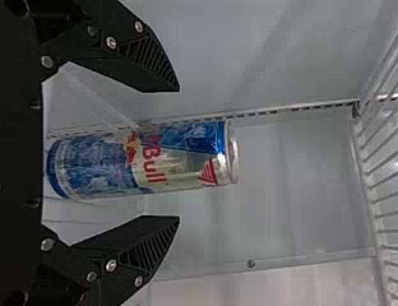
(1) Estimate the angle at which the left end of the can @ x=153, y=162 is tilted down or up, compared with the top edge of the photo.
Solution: down by 7°
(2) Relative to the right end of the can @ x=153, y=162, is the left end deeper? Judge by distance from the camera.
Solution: yes
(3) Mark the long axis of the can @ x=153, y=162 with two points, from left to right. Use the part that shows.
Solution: x=47, y=175 and x=237, y=151
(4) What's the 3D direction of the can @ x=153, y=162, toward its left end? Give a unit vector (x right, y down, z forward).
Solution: (-0.95, 0.12, 0.27)
